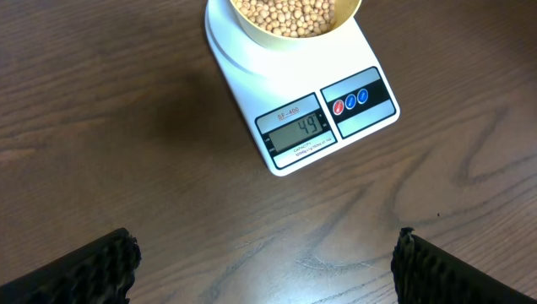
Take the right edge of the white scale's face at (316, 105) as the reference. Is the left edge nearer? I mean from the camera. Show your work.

Normal (right, down, forward): [0.12, -0.08, -0.99]
Result: Yes.

